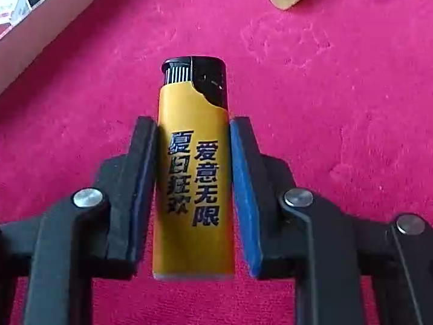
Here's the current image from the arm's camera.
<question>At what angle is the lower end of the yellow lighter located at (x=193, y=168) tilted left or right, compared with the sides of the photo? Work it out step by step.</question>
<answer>Ends: lower (x=192, y=279); upper (x=194, y=56)
Result: 0°.</answer>
